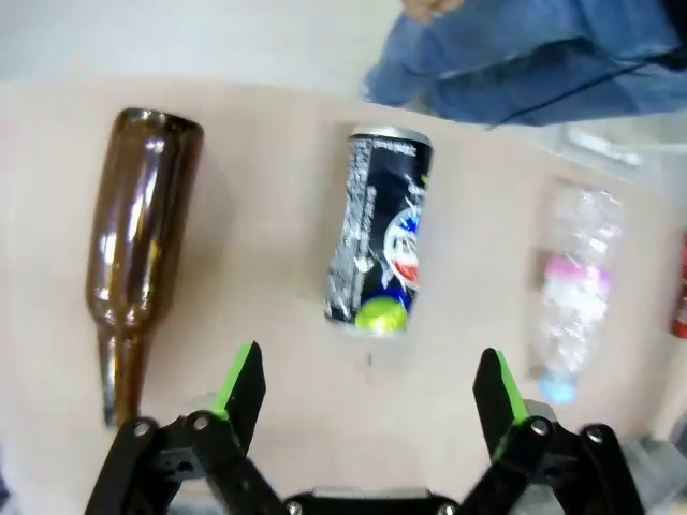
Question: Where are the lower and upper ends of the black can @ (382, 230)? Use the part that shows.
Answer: (369, 334) and (394, 127)

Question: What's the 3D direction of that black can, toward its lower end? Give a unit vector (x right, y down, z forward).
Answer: [-0.11, 0.99, 0.13]

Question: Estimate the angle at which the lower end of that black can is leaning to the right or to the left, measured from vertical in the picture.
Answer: to the left by 7°

